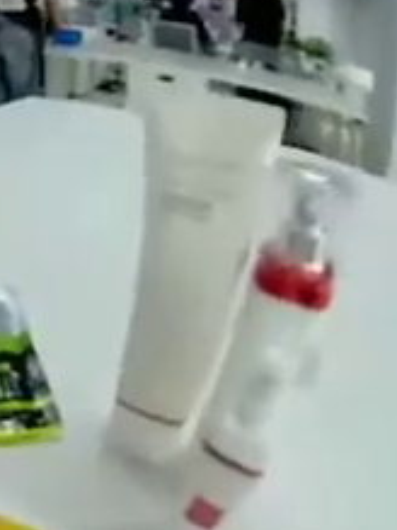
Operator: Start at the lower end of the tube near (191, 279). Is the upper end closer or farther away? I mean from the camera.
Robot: Closer.
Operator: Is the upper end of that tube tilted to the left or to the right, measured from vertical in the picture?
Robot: Right.
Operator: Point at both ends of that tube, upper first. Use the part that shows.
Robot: (216, 94) and (137, 457)
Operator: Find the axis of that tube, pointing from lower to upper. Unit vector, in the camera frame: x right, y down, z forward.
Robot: (0.22, -0.90, -0.37)
